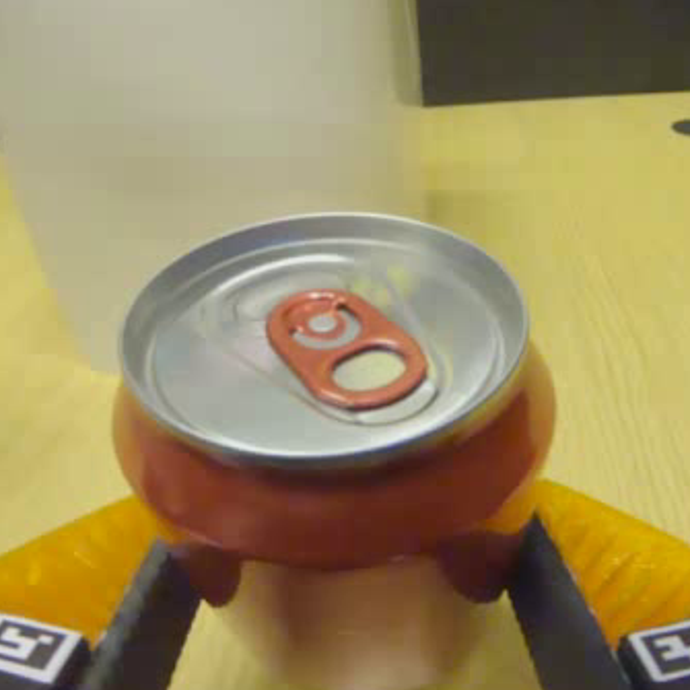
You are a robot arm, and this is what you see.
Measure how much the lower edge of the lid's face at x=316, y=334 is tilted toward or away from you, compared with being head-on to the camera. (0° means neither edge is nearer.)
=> 36° toward
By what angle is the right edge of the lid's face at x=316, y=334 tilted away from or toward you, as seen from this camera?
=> 7° toward
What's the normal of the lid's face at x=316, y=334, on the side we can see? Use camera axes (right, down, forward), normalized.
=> x=-0.07, y=-0.57, z=-0.82
